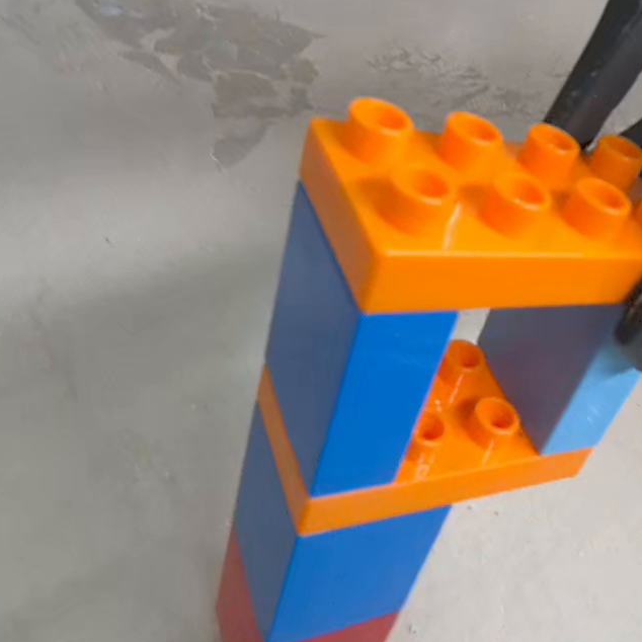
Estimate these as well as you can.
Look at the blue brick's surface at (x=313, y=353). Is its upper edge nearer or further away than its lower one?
Nearer
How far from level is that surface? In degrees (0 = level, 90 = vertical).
88 degrees
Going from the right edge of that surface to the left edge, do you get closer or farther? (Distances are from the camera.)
Farther
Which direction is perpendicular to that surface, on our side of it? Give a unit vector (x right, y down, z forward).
x=-0.92, y=0.08, z=-0.38
